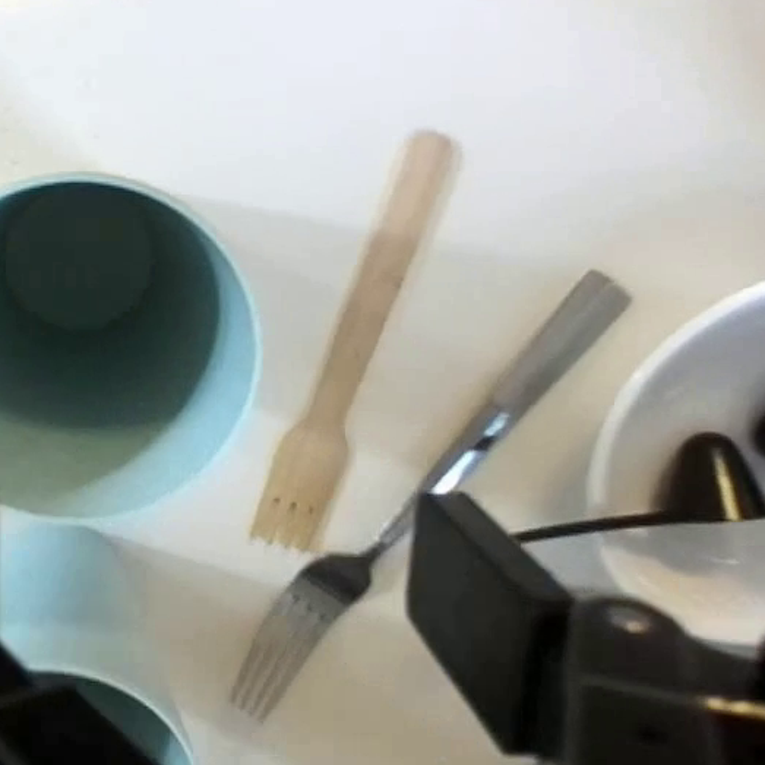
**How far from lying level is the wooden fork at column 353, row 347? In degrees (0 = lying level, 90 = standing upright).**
0 deg

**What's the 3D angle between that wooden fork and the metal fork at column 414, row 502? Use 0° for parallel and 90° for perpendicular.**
20 deg

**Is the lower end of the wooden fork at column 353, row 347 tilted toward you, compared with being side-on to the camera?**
no

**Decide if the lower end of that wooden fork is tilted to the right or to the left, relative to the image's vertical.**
left

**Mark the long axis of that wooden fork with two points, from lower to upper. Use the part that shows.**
column 274, row 547 and column 437, row 133

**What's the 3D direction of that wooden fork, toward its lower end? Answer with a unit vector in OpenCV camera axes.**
[-0.35, 0.91, 0.24]

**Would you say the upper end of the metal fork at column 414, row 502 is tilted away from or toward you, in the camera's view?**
toward

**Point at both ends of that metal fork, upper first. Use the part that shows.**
column 620, row 286 and column 227, row 698

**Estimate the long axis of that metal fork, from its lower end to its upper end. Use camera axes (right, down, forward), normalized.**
[0.64, -0.76, -0.12]

